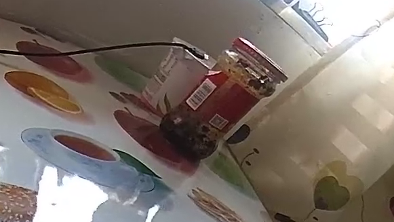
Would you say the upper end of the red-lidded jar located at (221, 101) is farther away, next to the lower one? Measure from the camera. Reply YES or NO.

NO

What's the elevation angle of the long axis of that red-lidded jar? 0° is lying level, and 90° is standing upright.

87°

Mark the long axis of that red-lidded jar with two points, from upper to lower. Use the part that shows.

(264, 53) and (179, 151)

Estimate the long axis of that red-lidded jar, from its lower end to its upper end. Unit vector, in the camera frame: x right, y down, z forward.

x=0.59, y=-0.78, z=-0.20

